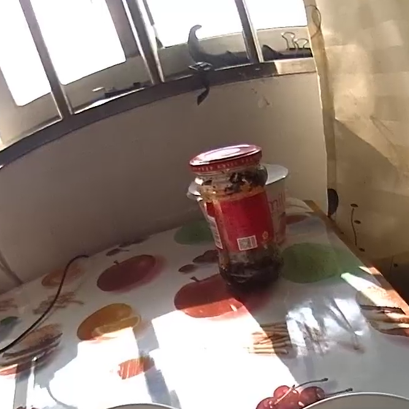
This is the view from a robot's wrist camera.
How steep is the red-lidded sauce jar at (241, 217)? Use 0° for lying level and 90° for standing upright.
88 degrees
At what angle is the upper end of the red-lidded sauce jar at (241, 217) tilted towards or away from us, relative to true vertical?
1 degree away from us
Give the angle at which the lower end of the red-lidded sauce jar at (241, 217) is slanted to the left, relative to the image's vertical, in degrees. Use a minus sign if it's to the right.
-13
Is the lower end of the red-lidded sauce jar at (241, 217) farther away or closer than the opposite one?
farther away
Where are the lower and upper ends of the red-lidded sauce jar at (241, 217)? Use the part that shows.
(256, 288) and (224, 147)
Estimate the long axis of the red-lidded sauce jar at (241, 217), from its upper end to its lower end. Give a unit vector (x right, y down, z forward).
(0.24, 0.93, 0.28)
